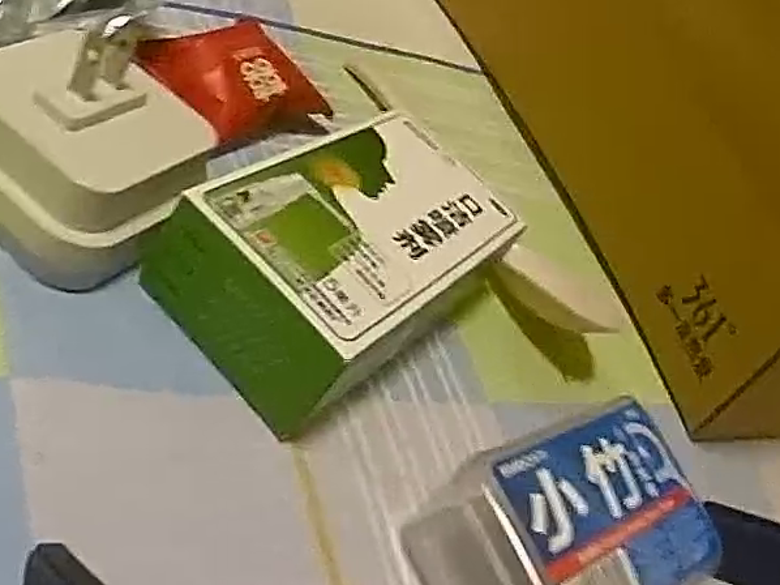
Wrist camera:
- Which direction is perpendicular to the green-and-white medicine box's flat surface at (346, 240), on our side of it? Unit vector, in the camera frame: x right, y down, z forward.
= [0.52, -0.65, -0.55]
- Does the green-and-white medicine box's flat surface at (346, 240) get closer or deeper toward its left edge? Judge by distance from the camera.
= Closer
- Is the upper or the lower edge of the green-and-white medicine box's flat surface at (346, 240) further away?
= The upper edge
